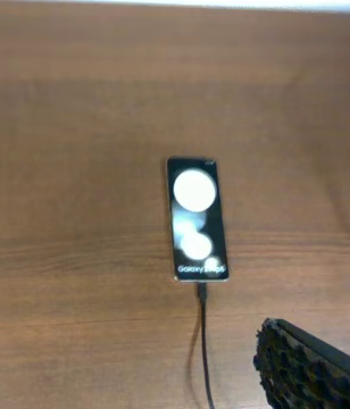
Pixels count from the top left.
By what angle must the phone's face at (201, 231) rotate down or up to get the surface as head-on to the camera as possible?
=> Turn it 14 degrees down
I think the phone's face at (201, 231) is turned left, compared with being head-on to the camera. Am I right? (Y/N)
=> N
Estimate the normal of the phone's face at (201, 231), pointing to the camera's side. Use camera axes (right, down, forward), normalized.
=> [0.31, -0.29, -0.91]
